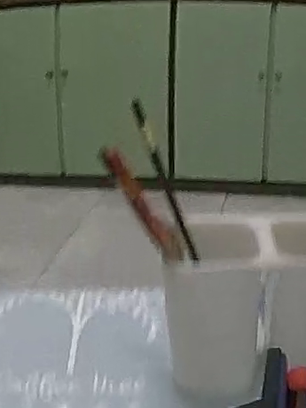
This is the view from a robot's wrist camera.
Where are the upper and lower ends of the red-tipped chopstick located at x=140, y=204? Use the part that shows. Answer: x=105, y=147 and x=177, y=261
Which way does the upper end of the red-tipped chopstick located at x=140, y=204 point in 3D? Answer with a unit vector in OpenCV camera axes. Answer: [-0.40, -0.64, -0.65]
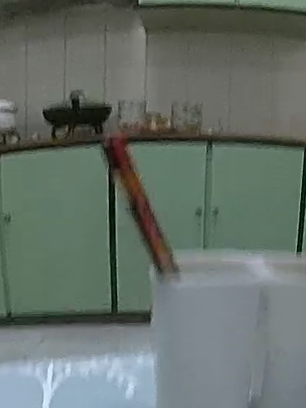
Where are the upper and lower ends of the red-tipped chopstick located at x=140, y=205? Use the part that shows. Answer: x=110, y=136 and x=170, y=275
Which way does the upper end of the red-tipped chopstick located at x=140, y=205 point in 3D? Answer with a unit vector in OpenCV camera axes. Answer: [-0.32, -0.81, -0.49]
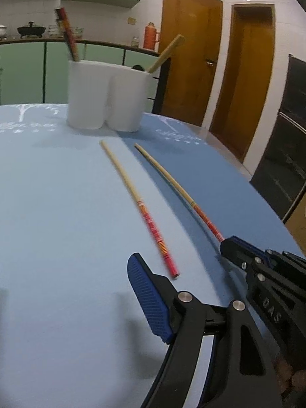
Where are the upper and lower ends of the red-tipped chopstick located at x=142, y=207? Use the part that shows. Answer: x=101, y=140 and x=176, y=277
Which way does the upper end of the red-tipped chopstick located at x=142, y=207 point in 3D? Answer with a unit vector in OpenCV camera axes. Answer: [-0.42, -0.67, 0.61]
